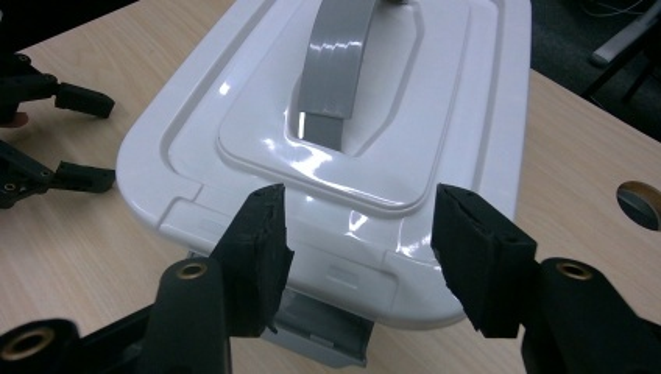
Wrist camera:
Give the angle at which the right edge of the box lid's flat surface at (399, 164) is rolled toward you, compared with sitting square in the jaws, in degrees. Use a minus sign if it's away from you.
-1
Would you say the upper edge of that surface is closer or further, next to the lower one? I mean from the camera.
Further
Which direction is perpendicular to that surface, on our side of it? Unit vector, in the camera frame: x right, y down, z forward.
(0.04, -0.48, -0.88)
